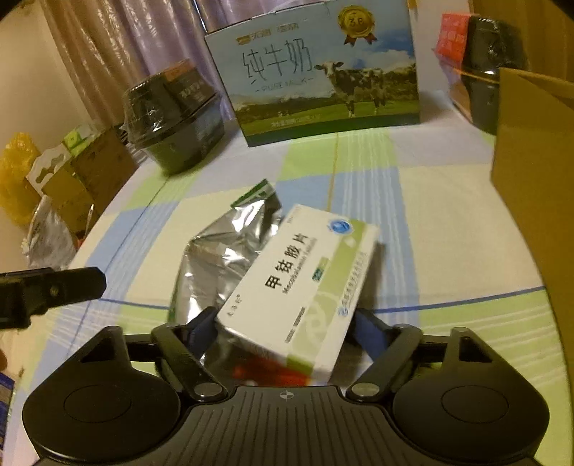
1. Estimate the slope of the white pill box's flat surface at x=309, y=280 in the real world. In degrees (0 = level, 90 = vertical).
15 degrees
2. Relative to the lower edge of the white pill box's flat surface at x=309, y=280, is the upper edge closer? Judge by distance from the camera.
no
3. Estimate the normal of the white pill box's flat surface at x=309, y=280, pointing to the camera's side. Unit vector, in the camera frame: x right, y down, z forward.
[-0.02, -0.77, -0.64]
